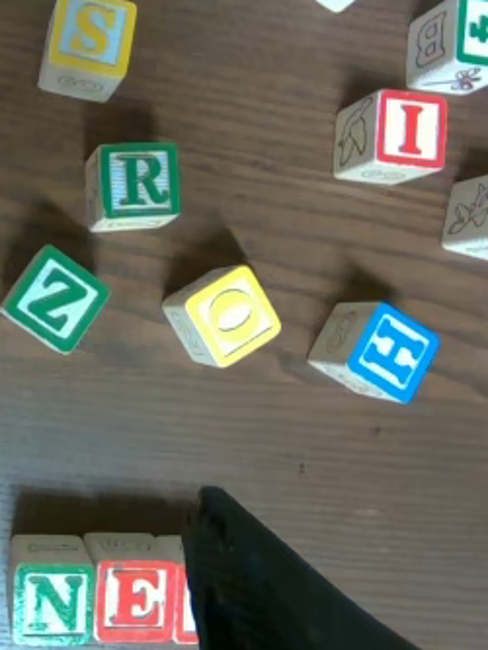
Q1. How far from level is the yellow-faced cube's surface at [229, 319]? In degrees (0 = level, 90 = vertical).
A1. 2°

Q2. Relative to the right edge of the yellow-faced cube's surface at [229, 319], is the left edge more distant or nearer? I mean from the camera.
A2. Nearer

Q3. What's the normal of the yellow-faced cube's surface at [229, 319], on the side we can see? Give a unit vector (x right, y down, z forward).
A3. (0.42, 0.05, -0.91)

